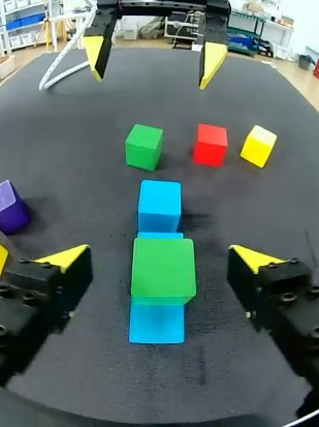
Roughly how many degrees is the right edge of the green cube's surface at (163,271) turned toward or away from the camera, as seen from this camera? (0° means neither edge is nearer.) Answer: 3 degrees away
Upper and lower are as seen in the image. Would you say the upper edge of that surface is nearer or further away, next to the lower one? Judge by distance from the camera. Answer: further away
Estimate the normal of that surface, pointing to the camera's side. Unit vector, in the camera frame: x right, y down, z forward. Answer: [0.04, -0.51, -0.86]
